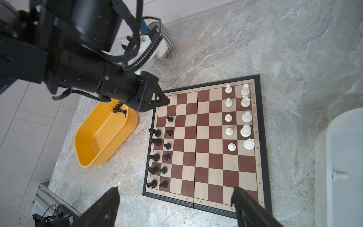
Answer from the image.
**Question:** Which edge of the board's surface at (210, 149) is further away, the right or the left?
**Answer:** The left edge

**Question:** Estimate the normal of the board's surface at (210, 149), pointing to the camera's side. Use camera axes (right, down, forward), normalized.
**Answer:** [-0.38, -0.33, -0.87]

